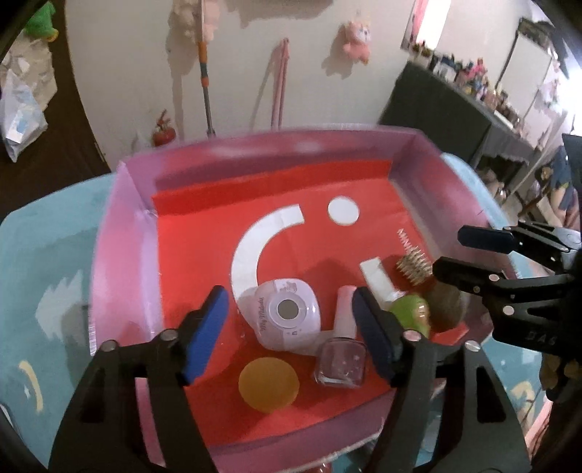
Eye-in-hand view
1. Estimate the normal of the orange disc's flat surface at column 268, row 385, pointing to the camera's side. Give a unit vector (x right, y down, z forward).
x=0.15, y=-0.58, z=-0.80
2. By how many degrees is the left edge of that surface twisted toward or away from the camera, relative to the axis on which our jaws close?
8° toward.
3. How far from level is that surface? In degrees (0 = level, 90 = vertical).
5°.
